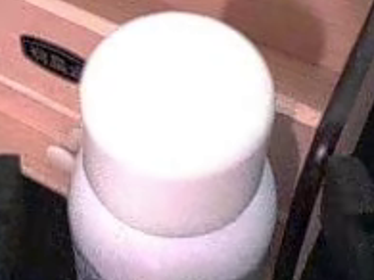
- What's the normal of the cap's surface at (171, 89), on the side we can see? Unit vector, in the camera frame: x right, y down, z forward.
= (-0.02, -0.45, -0.89)
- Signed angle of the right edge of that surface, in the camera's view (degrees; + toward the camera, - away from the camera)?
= 2
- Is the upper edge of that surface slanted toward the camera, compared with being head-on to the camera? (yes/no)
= No
